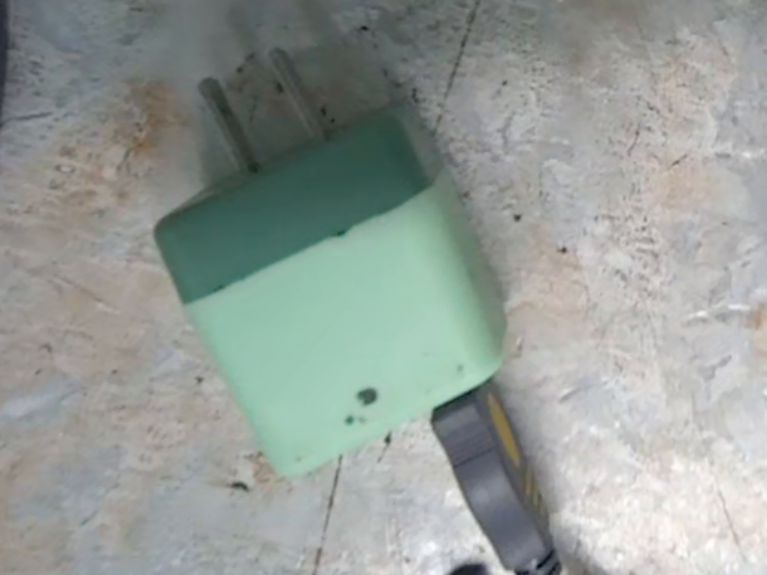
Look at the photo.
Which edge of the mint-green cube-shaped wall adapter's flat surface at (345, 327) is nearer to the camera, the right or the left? The right edge
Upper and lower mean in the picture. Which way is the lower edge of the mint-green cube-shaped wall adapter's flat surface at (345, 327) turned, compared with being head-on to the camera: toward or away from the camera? Away from the camera
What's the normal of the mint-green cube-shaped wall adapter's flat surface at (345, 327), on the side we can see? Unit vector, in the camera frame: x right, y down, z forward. [-0.12, 0.31, -0.94]
